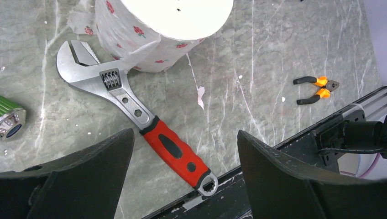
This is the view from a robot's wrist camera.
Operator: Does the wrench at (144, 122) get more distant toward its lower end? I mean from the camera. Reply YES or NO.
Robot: YES
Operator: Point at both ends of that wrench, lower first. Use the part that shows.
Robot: (215, 192) and (65, 41)
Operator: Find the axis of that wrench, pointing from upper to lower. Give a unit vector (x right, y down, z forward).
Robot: [0.64, 0.72, 0.25]
